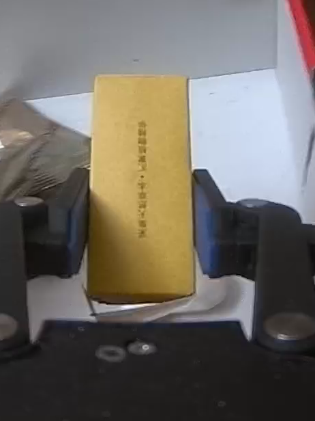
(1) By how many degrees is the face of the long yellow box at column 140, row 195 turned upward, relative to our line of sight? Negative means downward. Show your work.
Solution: Normal (right, down, forward): (0.02, -0.24, -0.97)
Result: 16
